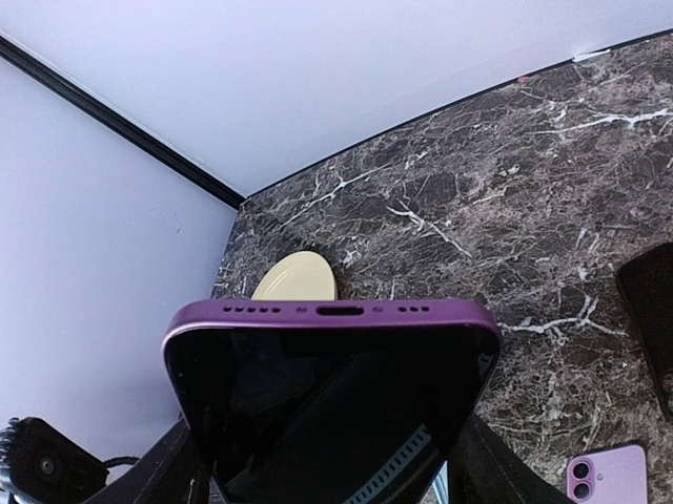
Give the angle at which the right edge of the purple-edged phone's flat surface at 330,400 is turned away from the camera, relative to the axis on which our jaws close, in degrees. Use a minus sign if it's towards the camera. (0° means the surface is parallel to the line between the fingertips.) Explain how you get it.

Normal (right, down, forward): [0.05, 0.37, -0.93]
Line between the fingertips: [1.00, -0.01, 0.02]
Result: 2

